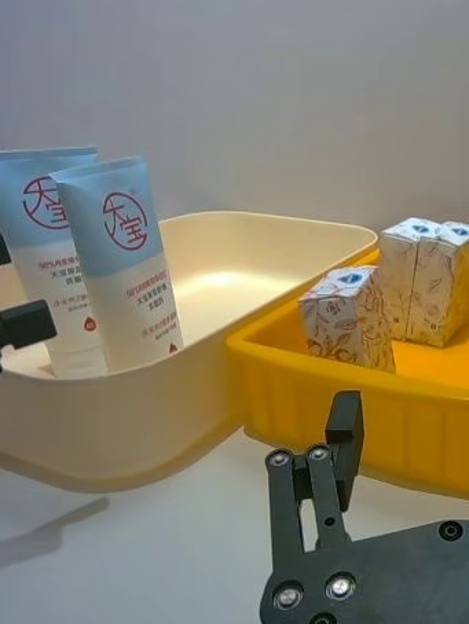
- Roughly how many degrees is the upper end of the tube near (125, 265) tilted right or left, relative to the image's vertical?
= 14 deg left.
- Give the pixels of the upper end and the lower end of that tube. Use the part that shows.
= (99, 161) and (150, 362)
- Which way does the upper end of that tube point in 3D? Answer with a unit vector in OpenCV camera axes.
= (-0.19, -0.95, -0.23)
